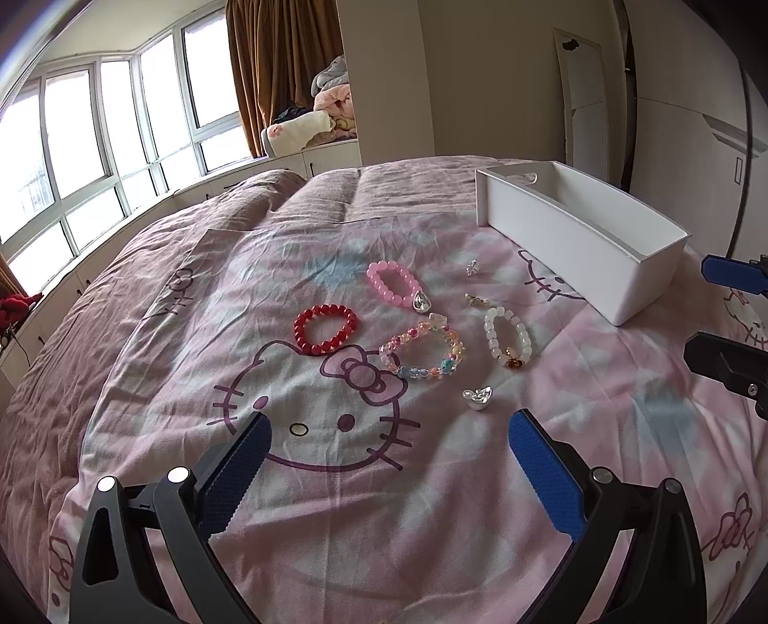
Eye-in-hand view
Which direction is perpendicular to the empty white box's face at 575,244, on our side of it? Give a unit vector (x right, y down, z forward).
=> x=-0.91, y=0.42, z=-0.05
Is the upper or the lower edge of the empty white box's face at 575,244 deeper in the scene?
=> the lower edge
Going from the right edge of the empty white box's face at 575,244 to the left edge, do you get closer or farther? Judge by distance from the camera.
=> farther
